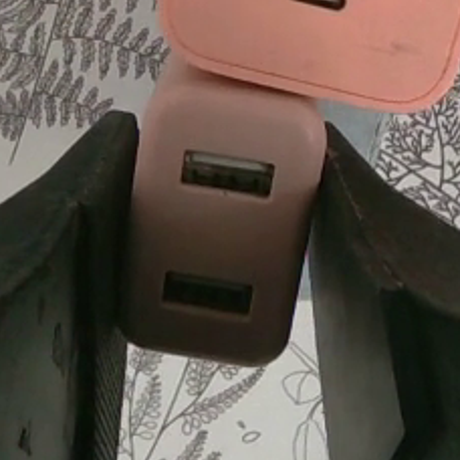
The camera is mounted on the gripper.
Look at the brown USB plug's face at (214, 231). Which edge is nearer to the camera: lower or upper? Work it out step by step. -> Normal (right, down, forward): [-0.04, 0.38, -0.92]
Result: the upper edge
